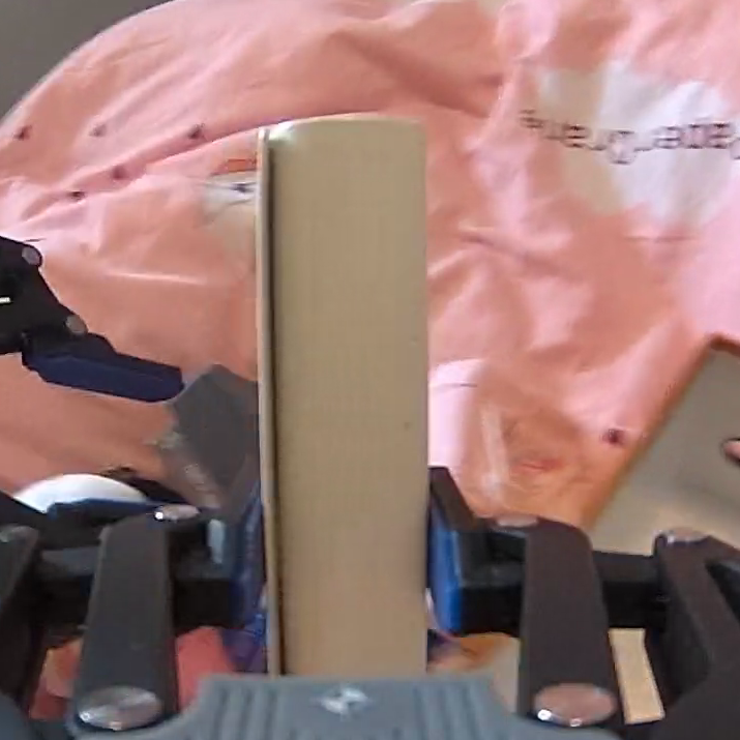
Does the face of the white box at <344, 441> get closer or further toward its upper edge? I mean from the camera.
Closer

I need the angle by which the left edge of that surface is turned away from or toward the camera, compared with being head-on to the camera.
Toward the camera by 1°

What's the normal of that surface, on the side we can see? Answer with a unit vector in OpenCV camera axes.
(0.04, 0.11, -0.99)

